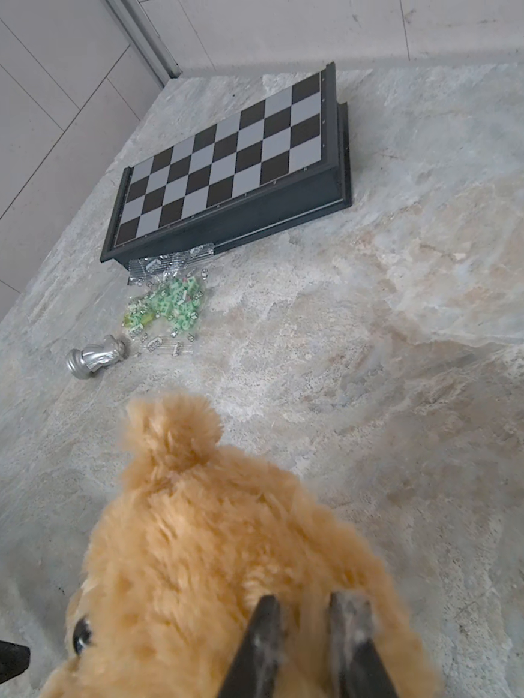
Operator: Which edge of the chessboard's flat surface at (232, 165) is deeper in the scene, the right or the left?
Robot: Left.
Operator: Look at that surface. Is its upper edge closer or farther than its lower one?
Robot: Farther.
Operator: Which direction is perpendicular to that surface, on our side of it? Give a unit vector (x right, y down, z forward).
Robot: x=-0.49, y=-0.45, z=-0.75
